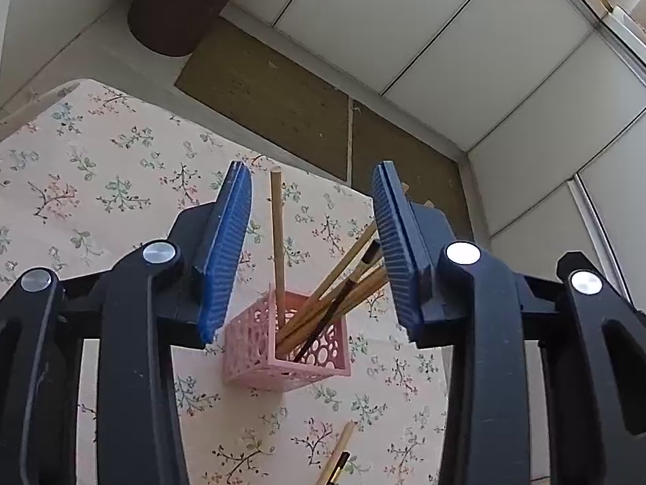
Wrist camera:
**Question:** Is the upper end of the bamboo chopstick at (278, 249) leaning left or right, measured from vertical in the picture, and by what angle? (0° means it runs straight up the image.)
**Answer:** 2 degrees left

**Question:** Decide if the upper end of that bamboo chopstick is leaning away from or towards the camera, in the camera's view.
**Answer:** towards

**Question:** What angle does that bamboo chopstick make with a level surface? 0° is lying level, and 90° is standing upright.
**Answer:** 49 degrees

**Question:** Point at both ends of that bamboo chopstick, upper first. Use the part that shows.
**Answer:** (275, 168) and (282, 330)

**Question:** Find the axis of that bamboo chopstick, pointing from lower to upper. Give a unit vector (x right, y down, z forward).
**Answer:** [0.02, -0.83, -0.56]

